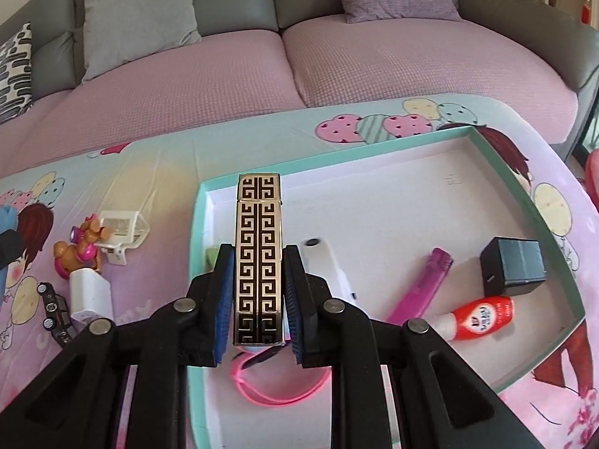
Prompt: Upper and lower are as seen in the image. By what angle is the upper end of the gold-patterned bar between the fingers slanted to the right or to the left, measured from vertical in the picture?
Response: 1 degree to the left

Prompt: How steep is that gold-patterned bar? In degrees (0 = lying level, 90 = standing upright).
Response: 10 degrees

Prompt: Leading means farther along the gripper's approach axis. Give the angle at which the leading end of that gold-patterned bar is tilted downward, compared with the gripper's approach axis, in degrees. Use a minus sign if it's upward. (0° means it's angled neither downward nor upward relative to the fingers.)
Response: -41

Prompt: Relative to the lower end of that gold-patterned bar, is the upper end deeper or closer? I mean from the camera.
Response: Deeper

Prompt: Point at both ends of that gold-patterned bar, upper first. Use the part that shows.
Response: (x=257, y=173) and (x=260, y=346)

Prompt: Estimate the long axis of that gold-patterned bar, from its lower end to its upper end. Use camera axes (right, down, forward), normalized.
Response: (-0.09, -0.90, 0.42)

